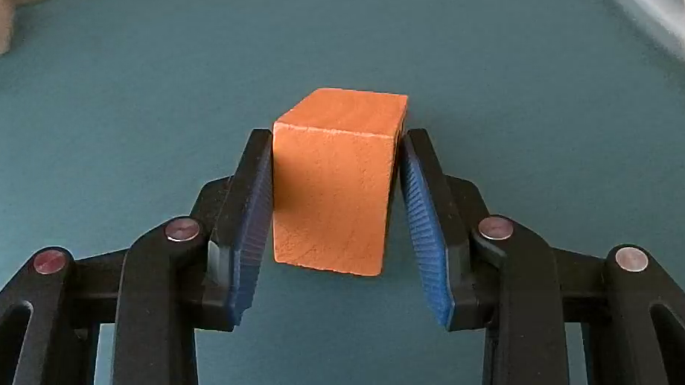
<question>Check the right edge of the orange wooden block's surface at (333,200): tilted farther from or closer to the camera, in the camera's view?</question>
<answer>Closer to the camera</answer>
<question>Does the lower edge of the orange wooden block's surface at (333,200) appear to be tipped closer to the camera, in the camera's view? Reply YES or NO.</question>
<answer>NO</answer>
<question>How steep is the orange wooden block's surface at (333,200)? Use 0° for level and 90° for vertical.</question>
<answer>49°</answer>
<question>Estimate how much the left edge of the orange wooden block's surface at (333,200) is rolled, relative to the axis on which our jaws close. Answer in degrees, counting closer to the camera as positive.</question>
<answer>-11</answer>
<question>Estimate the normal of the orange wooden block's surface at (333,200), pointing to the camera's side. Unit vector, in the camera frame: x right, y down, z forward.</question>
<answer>(-0.19, 0.46, -0.87)</answer>
